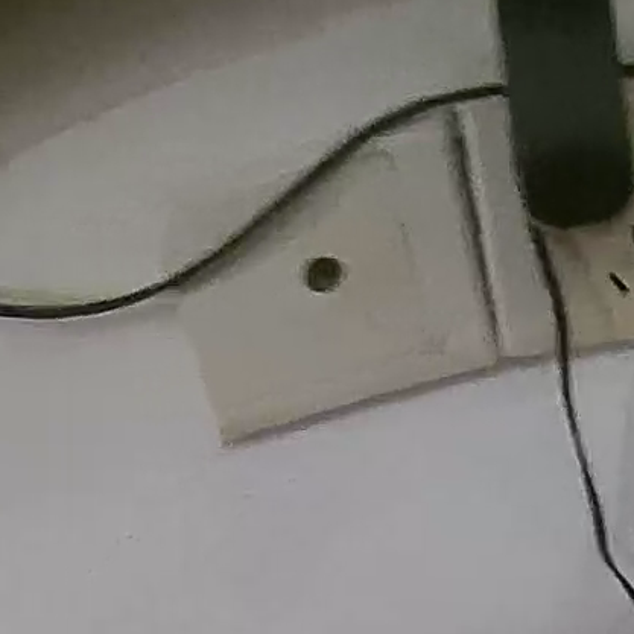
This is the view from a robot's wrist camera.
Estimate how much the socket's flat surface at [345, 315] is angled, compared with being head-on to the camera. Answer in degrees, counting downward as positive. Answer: 7
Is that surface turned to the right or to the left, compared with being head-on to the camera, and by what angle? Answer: To the left by 6 degrees.
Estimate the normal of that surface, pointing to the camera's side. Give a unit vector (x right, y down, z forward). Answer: [-0.13, 0.12, -0.98]
